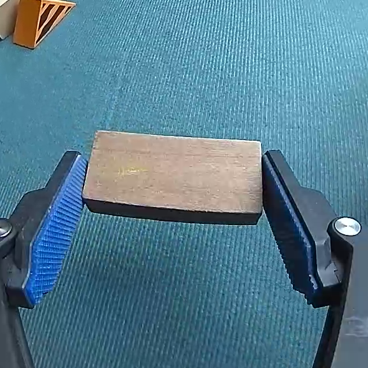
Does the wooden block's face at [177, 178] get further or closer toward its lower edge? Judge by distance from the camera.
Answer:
closer
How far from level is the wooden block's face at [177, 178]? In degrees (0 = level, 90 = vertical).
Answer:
10°
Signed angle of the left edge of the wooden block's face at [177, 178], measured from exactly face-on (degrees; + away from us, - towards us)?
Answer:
2
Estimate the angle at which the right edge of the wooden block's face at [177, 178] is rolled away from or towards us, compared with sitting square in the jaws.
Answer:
towards by 2°
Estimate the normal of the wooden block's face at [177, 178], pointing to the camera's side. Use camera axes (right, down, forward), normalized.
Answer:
x=-0.01, y=-0.36, z=-0.93
